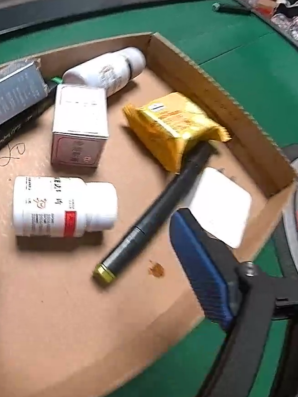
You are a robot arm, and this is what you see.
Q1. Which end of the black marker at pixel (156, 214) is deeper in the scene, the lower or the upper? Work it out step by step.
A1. Ends: upper (209, 143); lower (98, 280)
Axis, lower to upper (right, down, forward): [0.55, -0.64, 0.54]
Result: upper

